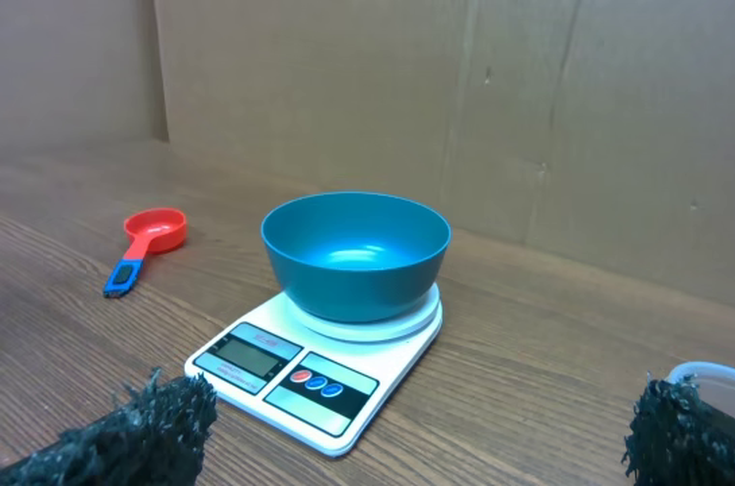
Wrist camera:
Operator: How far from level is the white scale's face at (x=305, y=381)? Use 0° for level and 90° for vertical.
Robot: 7°.
